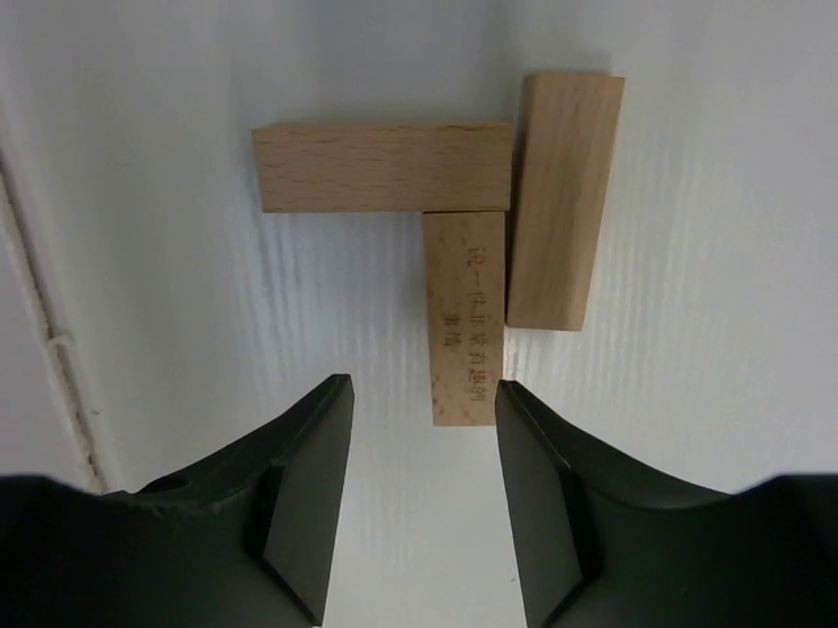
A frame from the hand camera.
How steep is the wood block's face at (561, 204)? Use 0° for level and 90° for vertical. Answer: 1°
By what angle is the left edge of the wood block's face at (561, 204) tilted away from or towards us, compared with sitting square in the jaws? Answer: away from us by 3°
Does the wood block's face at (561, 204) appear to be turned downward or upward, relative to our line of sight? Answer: downward
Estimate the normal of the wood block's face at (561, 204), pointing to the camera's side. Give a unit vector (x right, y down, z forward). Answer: [-0.07, 0.36, -0.93]
